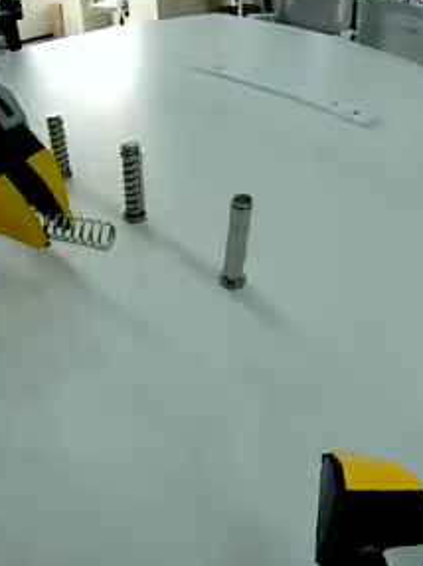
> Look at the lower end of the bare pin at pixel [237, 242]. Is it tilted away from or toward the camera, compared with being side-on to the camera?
Away from the camera
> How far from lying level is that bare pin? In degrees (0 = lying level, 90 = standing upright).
89 degrees
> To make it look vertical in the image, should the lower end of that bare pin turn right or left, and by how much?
Turn it right by 7 degrees
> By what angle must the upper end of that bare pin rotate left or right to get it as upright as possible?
Turn it right by 1 degree
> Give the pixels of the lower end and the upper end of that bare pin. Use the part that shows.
[230, 289] and [242, 194]
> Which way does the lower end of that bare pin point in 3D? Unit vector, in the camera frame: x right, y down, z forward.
x=-0.07, y=0.71, z=0.70
